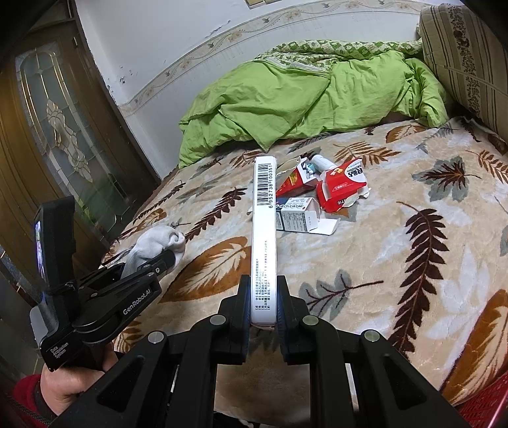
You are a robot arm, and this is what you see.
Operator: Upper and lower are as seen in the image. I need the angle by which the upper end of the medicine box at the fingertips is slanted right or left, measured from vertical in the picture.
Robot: right by 1°
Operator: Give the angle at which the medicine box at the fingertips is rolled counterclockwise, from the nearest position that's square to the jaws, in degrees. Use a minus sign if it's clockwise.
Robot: -2
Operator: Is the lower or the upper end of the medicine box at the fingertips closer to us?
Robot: lower
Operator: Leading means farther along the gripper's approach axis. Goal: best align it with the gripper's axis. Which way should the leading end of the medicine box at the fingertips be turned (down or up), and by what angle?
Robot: turn it down by 57°
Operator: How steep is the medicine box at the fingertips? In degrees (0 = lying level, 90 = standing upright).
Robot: 30°
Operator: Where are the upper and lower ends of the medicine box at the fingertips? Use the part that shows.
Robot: [266, 155] and [262, 329]
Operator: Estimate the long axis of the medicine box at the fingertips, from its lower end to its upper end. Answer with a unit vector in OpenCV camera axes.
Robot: (0.04, -0.93, 0.37)
